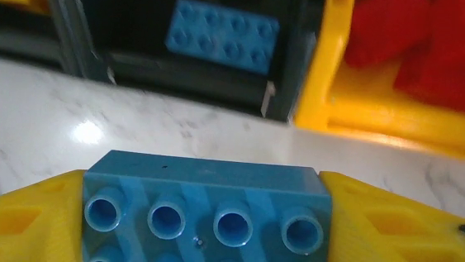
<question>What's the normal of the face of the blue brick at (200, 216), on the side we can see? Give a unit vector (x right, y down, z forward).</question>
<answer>x=0.00, y=0.11, z=-0.99</answer>
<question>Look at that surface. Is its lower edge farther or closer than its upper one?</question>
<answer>farther</answer>
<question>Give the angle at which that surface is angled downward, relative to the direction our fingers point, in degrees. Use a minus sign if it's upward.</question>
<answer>-30</answer>
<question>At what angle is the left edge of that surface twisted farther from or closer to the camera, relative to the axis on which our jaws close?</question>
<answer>5° farther from the camera</answer>
